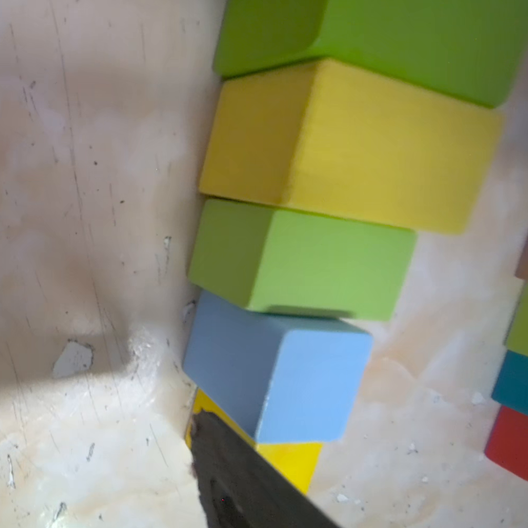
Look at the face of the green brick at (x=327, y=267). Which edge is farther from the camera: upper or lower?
Lower

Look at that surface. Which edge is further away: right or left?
Right

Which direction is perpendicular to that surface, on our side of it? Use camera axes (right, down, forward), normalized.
x=0.69, y=0.31, z=-0.66

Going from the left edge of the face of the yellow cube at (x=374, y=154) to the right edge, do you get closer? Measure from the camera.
No

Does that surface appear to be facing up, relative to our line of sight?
No

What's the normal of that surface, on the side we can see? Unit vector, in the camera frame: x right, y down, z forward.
x=0.71, y=0.27, z=-0.65

